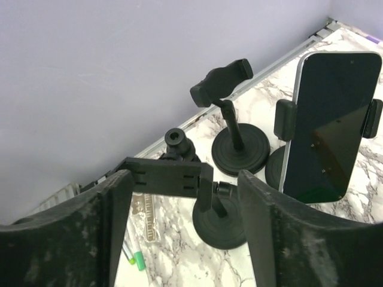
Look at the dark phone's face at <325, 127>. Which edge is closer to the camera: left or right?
the left edge
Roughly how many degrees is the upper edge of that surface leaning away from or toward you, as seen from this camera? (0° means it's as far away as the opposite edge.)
22 degrees toward me
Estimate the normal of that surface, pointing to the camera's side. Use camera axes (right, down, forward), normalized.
[0.08, 0.38, -0.92]
